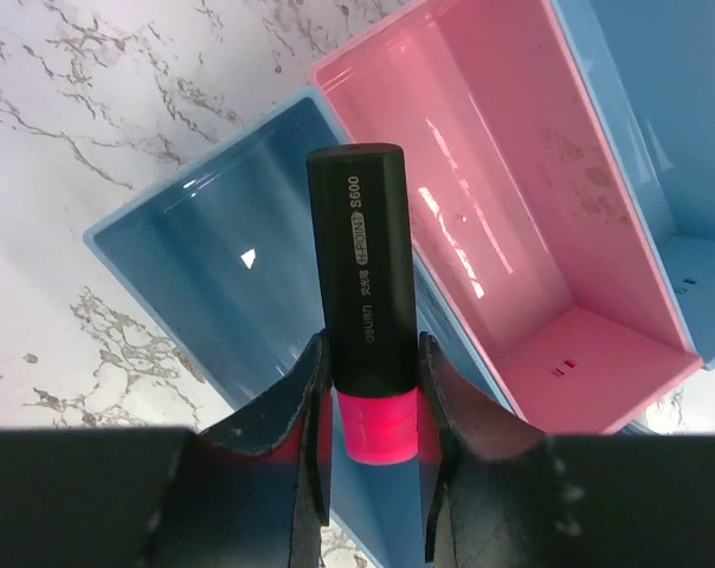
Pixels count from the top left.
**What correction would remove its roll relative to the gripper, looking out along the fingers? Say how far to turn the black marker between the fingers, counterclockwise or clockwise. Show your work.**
Ends: upper [352, 144]; lower [385, 464]
Axis, lower to upper (right, down, forward): (-0.10, -0.95, -0.29)
Fingers: (0.03, -0.77, 0.64)
Result: turn it 6° clockwise

